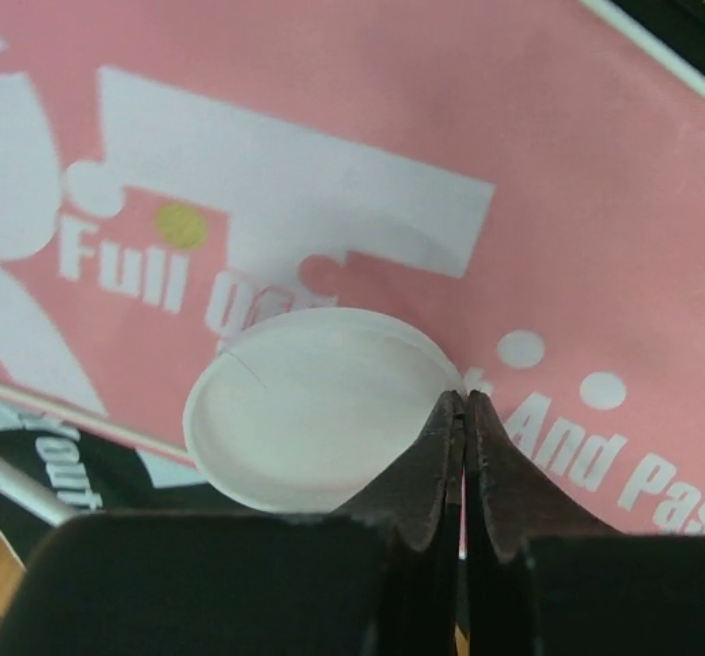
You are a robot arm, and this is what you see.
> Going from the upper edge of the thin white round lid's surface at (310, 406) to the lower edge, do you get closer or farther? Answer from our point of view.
farther
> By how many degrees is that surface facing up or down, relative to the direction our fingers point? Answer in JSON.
{"direction": "up", "degrees": 21}
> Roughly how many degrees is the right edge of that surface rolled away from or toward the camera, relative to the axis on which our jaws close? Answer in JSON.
{"direction": "away", "degrees": 7}
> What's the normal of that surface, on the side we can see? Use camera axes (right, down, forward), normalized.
(-0.04, 0.49, -0.87)
